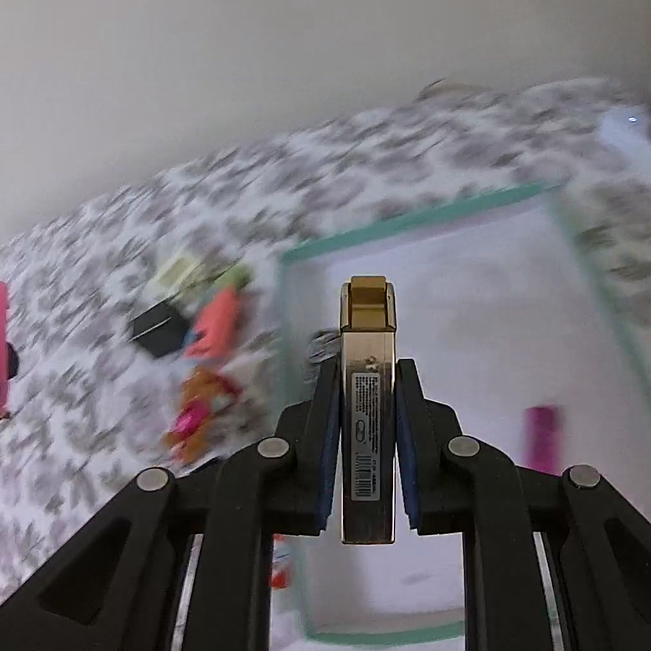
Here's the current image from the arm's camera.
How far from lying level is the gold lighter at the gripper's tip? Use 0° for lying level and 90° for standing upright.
23°
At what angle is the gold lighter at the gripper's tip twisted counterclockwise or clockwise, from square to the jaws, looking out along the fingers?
0°
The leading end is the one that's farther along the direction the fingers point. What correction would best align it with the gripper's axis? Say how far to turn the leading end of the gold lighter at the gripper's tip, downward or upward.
turn it down by 60°
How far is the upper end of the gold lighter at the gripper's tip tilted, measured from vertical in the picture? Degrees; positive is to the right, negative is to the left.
0
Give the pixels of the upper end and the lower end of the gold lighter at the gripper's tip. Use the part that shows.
(x=369, y=276) and (x=368, y=544)
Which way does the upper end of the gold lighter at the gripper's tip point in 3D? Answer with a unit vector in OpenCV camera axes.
x=0.02, y=-0.99, z=0.12
